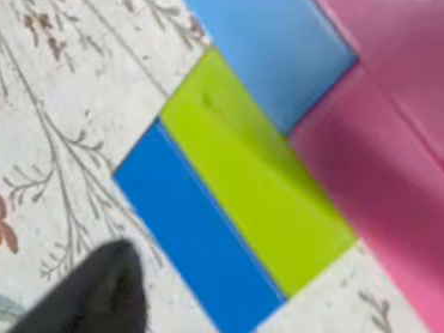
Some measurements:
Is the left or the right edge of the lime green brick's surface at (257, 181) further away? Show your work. Normal (right, down, forward): [-0.65, 0.45, -0.61]
Result: Left.
